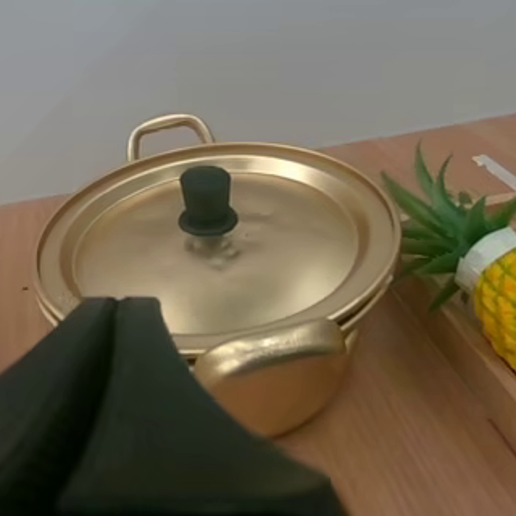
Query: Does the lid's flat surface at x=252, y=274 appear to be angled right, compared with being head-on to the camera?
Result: nope
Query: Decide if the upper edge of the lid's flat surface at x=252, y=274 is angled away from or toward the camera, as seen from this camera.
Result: away from the camera
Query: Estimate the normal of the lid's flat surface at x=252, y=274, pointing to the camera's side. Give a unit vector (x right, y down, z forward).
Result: [-0.09, -0.81, -0.58]
